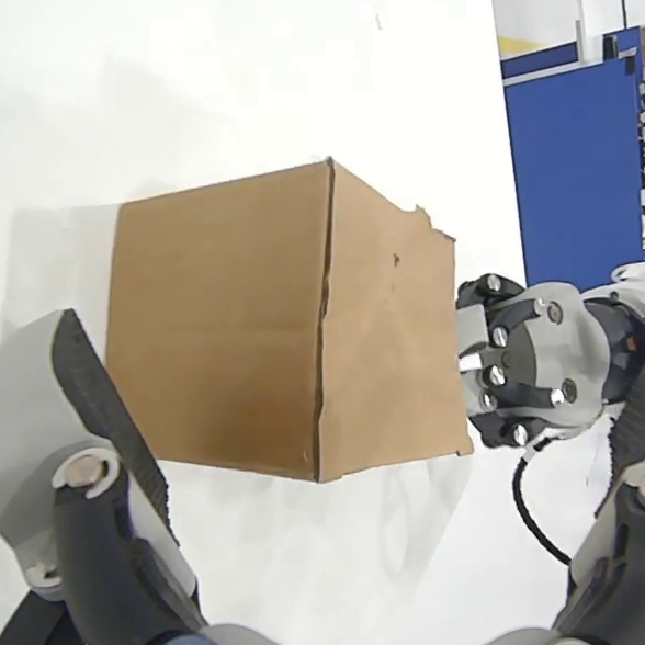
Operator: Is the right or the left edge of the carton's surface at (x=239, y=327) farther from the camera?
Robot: left
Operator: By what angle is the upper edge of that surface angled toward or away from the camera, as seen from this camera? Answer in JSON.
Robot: {"direction": "away", "degrees": 6}
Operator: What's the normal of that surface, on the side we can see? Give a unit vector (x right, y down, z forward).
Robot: [-0.55, -0.09, -0.83]
